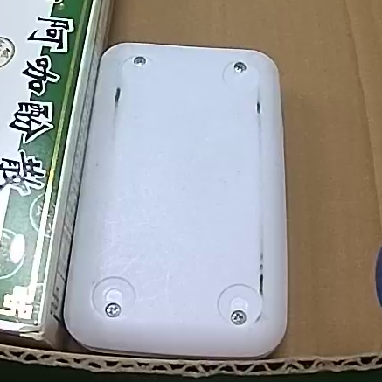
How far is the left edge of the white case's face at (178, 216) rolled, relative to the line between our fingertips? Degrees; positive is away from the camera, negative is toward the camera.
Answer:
-1
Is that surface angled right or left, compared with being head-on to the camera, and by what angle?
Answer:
5° right
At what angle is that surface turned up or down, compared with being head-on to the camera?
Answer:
22° up
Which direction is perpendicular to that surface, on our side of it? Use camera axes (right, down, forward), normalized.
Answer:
(0.10, -0.41, -0.91)
